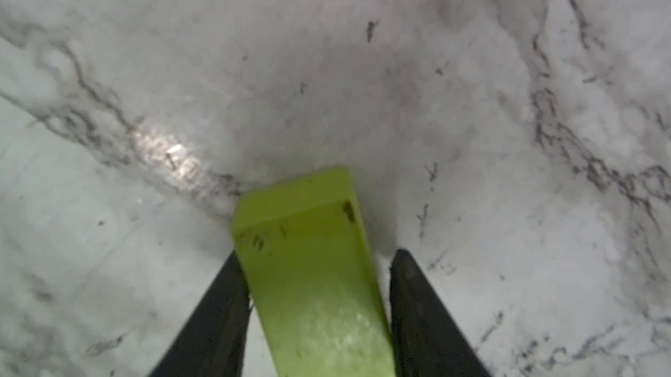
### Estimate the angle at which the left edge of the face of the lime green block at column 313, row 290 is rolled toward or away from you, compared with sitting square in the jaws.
1° toward

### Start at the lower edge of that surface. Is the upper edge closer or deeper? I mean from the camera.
closer

